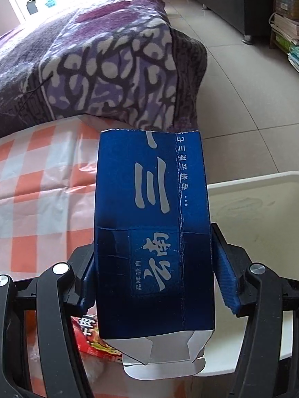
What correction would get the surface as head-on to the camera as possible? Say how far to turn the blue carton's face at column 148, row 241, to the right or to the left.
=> Turn it to the left by 3°.
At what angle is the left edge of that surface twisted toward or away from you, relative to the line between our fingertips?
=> Toward me by 6°.
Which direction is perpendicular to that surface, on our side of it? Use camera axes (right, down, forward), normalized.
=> x=0.06, y=-0.21, z=-0.98
